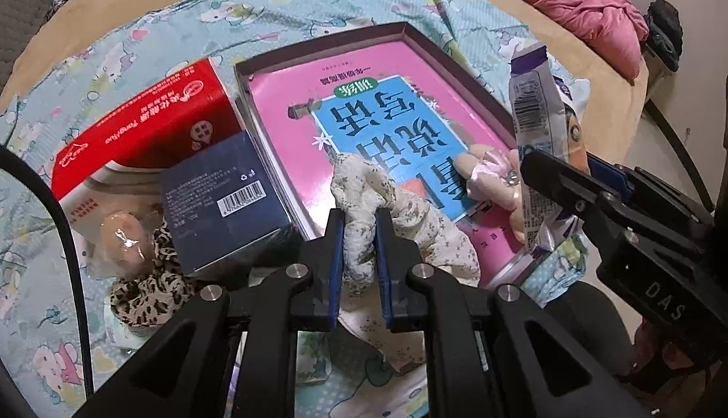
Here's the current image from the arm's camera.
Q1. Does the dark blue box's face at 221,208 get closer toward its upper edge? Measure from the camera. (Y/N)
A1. N

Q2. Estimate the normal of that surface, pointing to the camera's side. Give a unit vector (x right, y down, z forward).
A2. (0.10, -0.32, -0.94)

